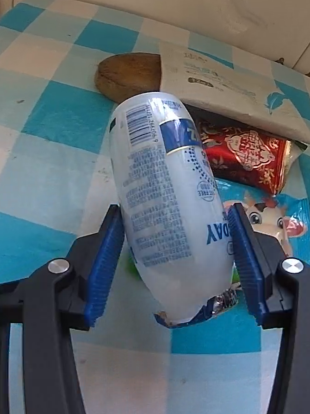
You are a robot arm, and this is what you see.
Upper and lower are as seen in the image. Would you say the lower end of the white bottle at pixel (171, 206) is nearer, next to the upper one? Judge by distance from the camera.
Yes.
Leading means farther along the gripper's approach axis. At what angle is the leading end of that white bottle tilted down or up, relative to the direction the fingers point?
Up by 50 deg.
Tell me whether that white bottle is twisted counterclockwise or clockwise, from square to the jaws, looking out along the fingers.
Counterclockwise.
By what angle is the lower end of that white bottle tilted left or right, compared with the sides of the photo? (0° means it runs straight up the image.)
Right by 15 deg.
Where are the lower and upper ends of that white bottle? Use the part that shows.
(203, 317) and (141, 94)
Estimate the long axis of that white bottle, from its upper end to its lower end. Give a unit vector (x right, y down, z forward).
[0.24, 0.95, -0.20]
